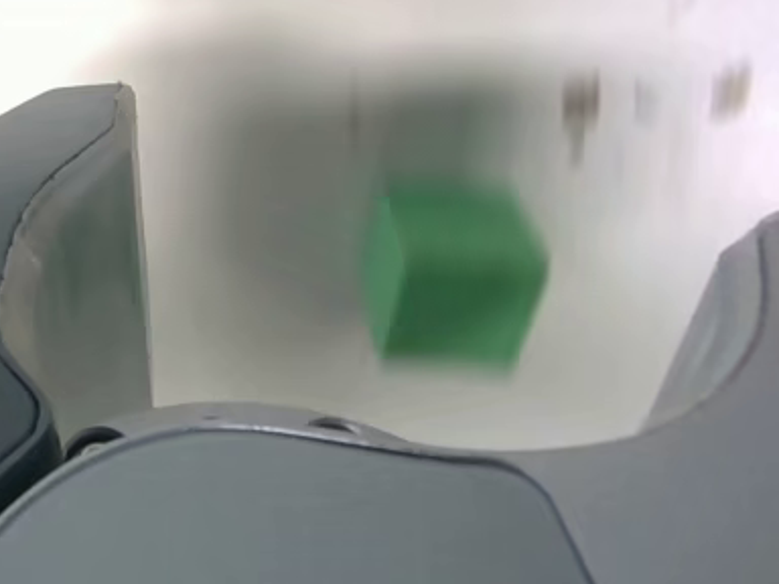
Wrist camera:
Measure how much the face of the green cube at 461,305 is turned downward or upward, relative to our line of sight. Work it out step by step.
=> Normal (right, down, forward): (0.24, 0.61, -0.75)
Result: 40 degrees downward
